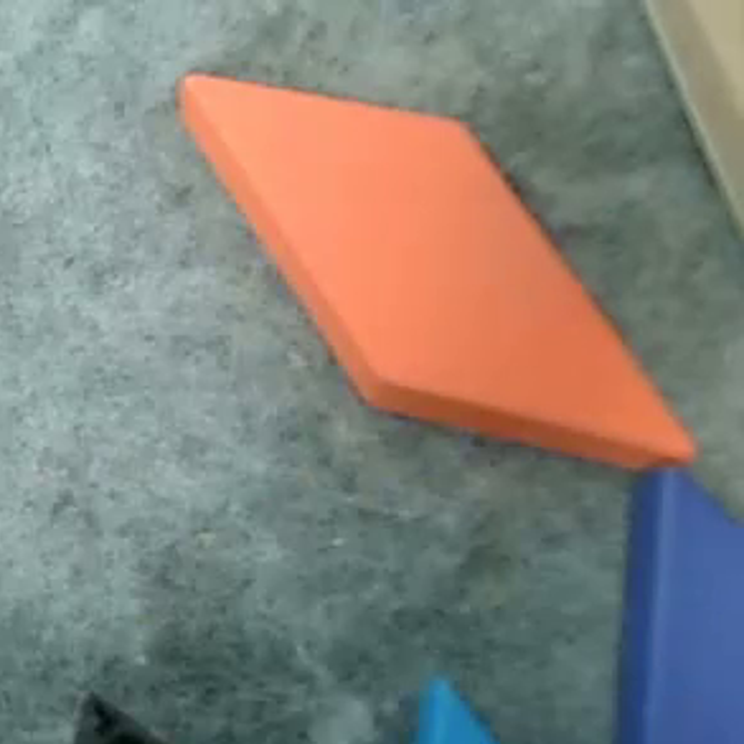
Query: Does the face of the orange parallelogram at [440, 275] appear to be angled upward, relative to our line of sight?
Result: Yes.
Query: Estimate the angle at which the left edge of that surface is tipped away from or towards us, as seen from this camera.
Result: 13° towards.
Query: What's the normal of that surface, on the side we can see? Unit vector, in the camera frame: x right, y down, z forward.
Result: x=0.16, y=-0.37, z=-0.91
